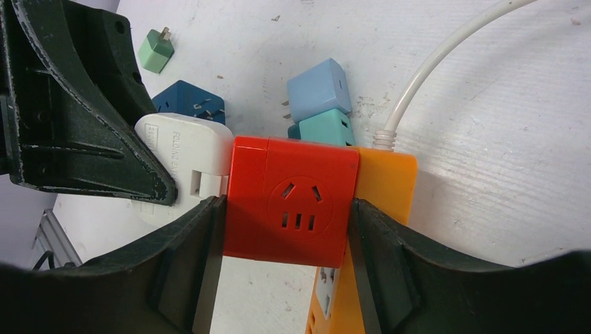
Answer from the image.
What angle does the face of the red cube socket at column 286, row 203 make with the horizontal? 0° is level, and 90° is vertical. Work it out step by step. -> Normal (right, down, forward): (0.08, 0.08, -0.99)
Up: (-0.58, -0.17, -0.80)
Result: 43°
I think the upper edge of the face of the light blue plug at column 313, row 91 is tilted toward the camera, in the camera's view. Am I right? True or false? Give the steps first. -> Normal (right, down, forward): (-0.58, -0.19, -0.79)
Result: False
